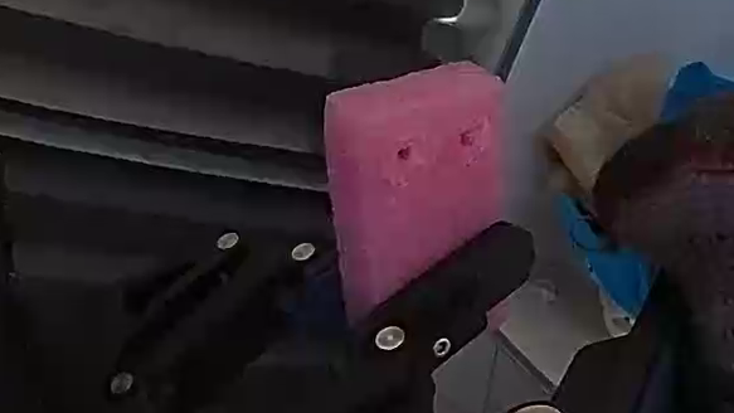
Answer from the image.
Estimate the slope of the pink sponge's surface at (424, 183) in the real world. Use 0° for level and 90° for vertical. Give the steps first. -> Normal (right, down, forward): [0.47, 0.32, -0.82]
Up: [-0.84, -0.05, -0.54]
Result: 88 degrees
